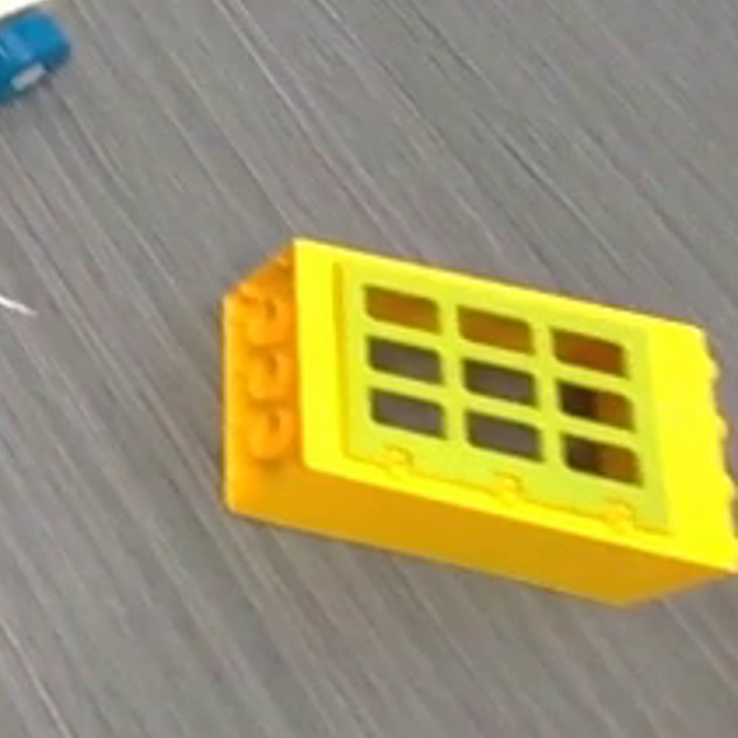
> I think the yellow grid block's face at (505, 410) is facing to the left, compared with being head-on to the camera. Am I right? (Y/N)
N
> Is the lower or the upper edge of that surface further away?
upper
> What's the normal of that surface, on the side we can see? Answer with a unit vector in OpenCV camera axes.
(0.54, -0.41, -0.74)
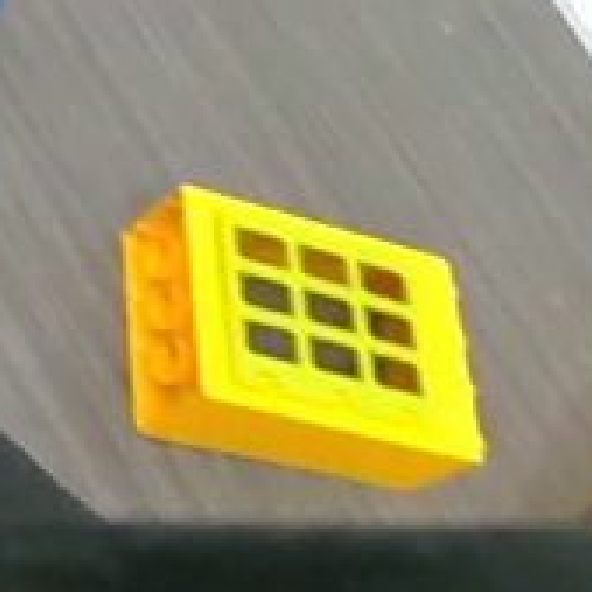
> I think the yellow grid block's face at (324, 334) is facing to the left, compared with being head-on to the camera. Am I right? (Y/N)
N
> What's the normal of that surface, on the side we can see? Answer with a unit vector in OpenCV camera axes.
(0.63, -0.37, -0.68)
